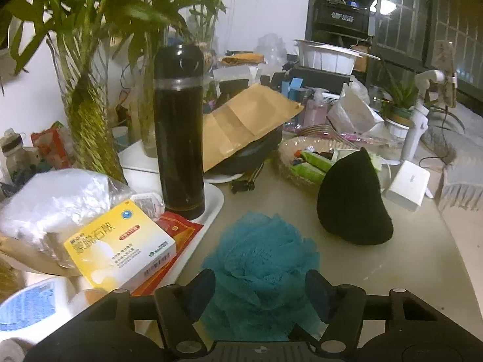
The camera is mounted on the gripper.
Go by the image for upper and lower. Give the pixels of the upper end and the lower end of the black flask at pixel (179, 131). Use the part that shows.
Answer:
(180, 42) and (185, 221)
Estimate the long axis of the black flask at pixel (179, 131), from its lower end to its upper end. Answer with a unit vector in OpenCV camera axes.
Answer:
(0.06, -0.87, -0.48)
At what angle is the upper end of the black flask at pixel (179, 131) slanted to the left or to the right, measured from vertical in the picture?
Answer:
to the left by 2°
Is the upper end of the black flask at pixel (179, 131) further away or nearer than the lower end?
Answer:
nearer
